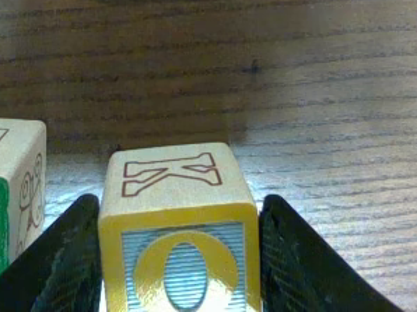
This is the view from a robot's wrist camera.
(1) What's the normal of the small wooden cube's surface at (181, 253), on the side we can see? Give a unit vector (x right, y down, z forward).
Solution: [0.12, 0.33, -0.94]
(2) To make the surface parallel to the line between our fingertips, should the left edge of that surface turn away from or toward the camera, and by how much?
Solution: Turn it 3° away from the camera
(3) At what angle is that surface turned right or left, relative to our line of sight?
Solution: 4° right
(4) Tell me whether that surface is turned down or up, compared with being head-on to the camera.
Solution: Down
